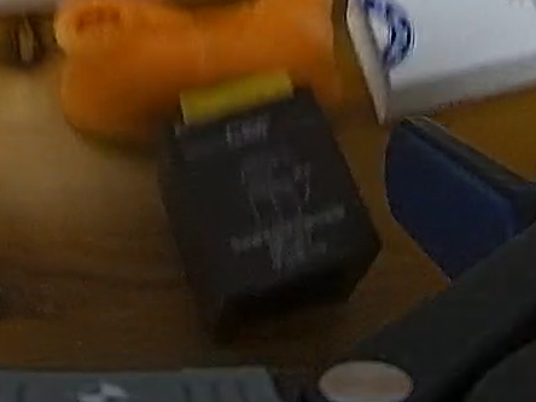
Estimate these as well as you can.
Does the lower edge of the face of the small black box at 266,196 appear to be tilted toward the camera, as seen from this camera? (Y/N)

Y

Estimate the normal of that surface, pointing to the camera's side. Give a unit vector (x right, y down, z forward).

(0.11, -0.37, -0.92)

